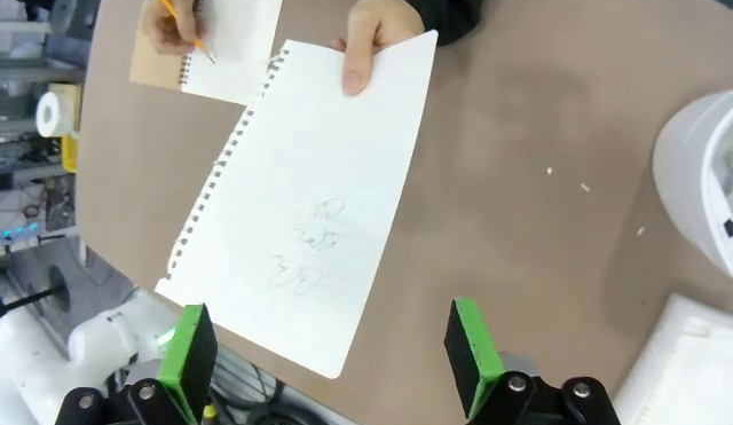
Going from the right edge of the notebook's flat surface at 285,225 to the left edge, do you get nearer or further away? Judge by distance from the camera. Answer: Further away.
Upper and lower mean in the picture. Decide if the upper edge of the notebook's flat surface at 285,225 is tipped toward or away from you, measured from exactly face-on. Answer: Away from me.
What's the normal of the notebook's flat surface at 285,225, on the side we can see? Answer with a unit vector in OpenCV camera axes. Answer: x=-0.20, y=-0.41, z=-0.89
